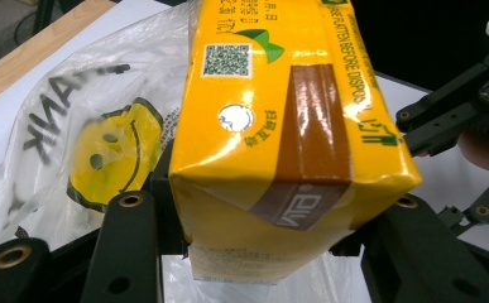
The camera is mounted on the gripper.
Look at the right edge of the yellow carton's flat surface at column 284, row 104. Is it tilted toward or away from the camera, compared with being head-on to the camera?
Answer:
Away from the camera
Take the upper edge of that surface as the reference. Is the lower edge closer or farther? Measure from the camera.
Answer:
Closer
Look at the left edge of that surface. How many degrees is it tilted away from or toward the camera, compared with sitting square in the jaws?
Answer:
Toward the camera by 1°
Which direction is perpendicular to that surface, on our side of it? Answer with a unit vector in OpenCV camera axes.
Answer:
(0.10, -0.48, -0.87)
